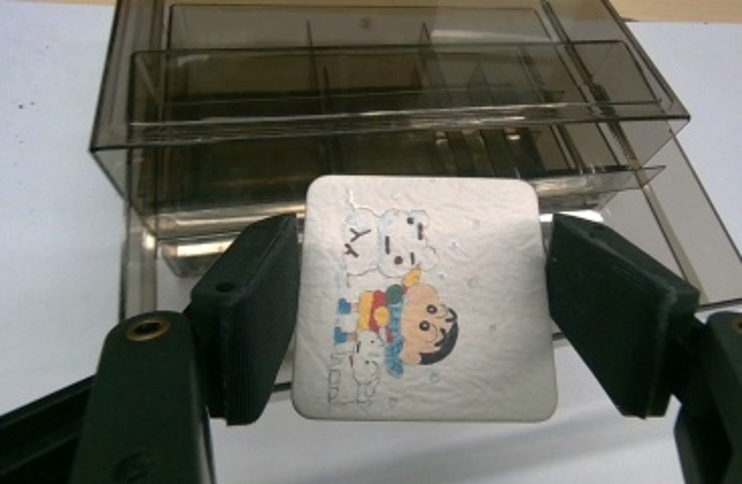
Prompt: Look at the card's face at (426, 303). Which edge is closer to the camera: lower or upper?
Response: lower

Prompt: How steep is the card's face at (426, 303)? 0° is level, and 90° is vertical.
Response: 10°

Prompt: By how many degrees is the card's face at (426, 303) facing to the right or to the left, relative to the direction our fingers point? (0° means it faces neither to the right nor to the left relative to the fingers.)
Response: right by 3°

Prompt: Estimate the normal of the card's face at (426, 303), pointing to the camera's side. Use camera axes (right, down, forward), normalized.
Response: x=-0.01, y=-0.32, z=-0.95

